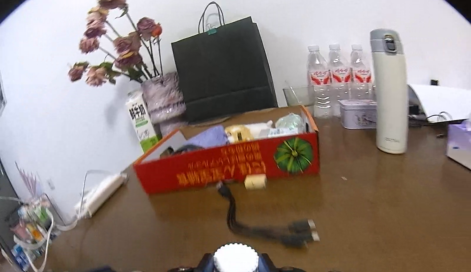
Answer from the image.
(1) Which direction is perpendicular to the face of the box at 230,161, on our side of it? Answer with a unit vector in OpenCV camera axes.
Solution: x=-0.16, y=0.37, z=-0.92
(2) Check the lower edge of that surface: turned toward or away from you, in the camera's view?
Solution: Away from me.
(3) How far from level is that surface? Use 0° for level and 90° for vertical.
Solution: 87 deg.
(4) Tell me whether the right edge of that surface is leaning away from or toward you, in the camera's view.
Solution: Toward me.
